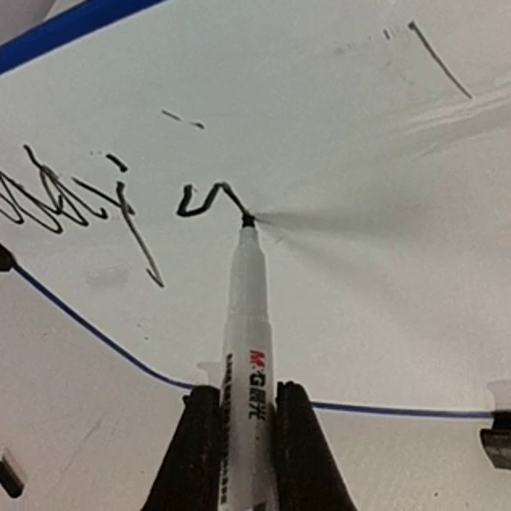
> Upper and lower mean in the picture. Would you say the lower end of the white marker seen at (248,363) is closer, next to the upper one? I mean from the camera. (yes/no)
yes
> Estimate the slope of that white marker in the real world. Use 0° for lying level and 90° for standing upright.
26 degrees
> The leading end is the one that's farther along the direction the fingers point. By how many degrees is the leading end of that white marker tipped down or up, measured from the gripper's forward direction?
down by 3 degrees
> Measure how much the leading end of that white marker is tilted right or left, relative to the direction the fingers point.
right by 1 degree
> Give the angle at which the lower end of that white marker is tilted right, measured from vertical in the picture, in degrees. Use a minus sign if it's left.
-1
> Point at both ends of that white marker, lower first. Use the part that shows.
(245,510) and (251,216)
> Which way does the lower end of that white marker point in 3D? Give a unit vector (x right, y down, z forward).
x=0.00, y=0.59, z=-0.81
